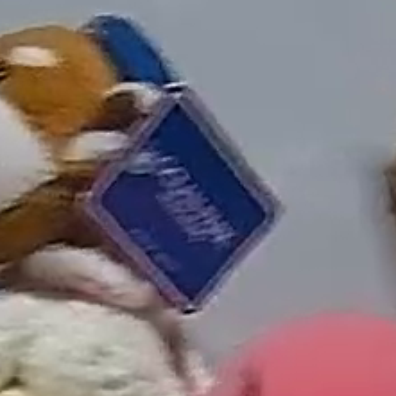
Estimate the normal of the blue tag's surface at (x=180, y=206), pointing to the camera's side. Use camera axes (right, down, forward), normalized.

[0.67, 0.33, -0.66]

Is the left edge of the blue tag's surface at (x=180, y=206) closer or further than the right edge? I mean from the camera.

Closer.

